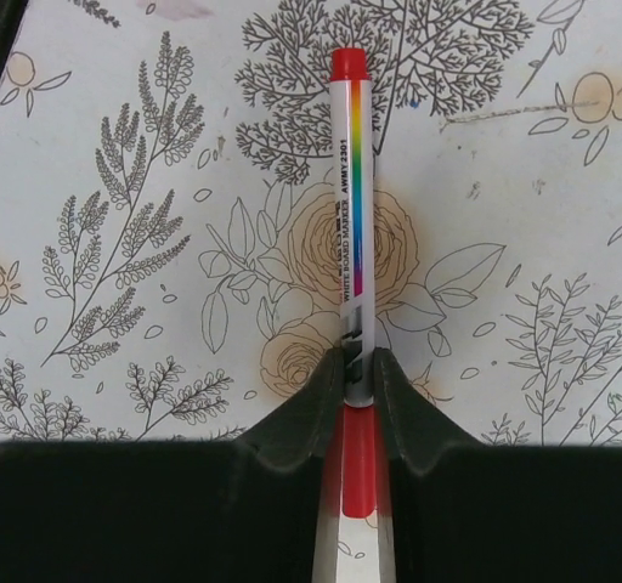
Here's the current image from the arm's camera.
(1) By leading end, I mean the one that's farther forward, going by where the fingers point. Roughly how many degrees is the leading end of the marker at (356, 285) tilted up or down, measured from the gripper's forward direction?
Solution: 56° up.
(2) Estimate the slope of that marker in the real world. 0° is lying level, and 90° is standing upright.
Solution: 1°.
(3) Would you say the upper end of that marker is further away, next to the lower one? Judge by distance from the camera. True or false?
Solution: False.
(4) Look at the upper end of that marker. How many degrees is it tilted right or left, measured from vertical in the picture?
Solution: 1° left.
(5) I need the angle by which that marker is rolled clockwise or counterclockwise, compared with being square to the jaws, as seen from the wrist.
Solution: 1° counterclockwise.
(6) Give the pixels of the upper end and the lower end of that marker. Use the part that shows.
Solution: (351, 47) and (362, 516)
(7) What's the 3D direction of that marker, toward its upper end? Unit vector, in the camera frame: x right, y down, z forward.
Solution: (-0.05, -0.96, -0.27)
